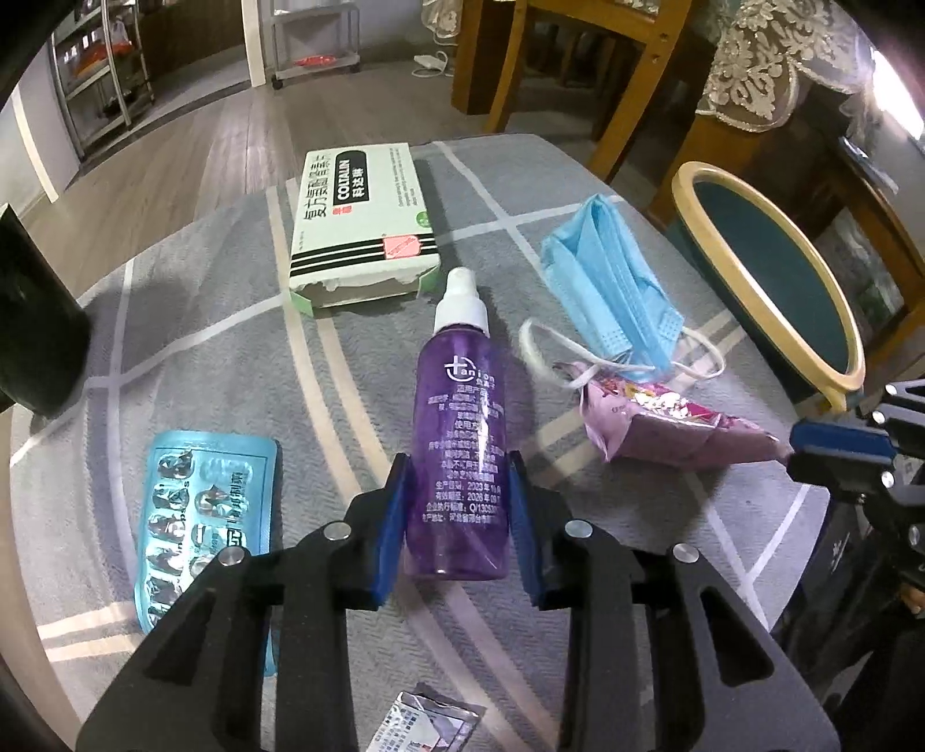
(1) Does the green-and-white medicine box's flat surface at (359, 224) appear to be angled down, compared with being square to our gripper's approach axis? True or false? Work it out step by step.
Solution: Normal (right, down, forward): [0.11, -0.43, -0.90]
Fingers: [-0.02, -0.26, 0.97]
Result: false
